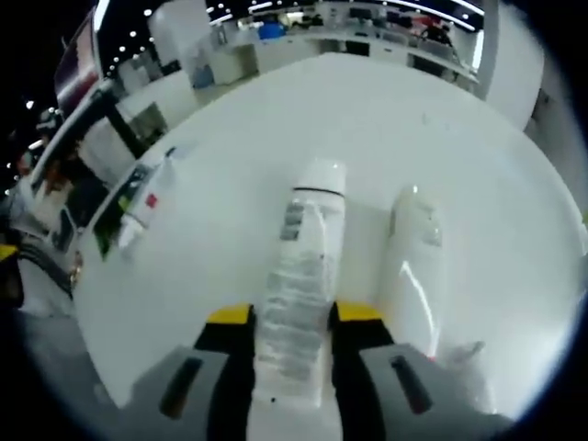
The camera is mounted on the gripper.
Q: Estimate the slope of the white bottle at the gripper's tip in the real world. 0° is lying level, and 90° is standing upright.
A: 8°
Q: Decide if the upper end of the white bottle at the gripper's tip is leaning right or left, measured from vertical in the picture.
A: Right
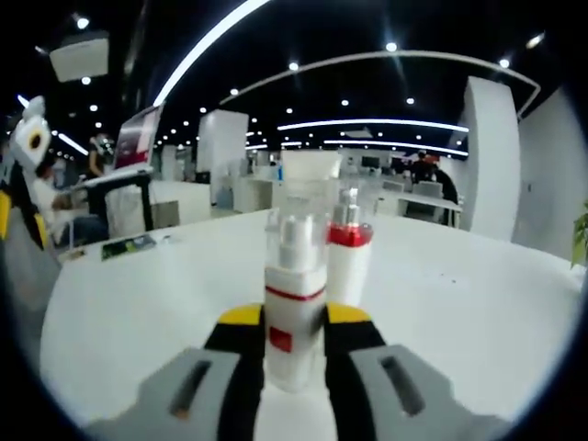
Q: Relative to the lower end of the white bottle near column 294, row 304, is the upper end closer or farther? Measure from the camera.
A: Closer
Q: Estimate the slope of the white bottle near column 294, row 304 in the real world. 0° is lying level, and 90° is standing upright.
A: 81°
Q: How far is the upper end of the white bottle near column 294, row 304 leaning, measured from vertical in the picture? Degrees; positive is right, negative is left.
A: 4
